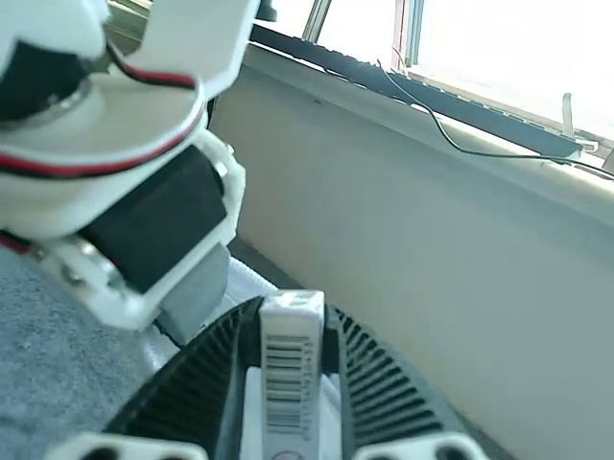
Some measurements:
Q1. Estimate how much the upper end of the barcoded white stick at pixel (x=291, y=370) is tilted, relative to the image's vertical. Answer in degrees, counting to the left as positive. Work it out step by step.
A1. Ends: upper (x=294, y=291); lower (x=287, y=459)
Result: -3

